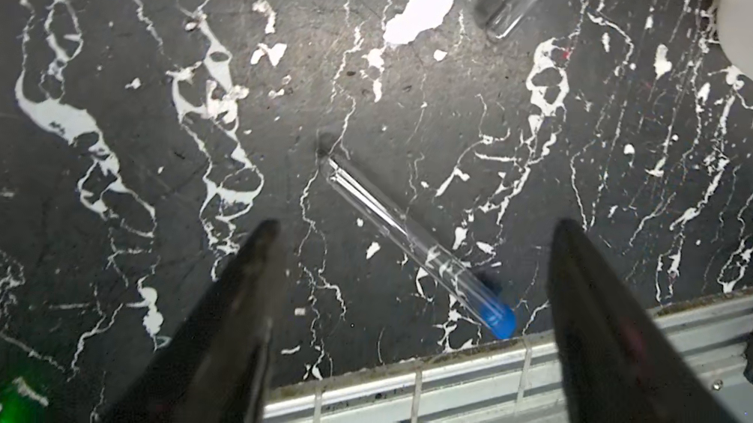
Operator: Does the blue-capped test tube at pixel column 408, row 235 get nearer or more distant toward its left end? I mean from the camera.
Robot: Nearer
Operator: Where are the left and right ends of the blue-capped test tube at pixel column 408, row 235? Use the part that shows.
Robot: column 315, row 150 and column 514, row 331
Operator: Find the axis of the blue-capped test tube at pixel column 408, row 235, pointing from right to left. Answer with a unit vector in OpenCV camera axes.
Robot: (-0.61, -0.48, -0.63)
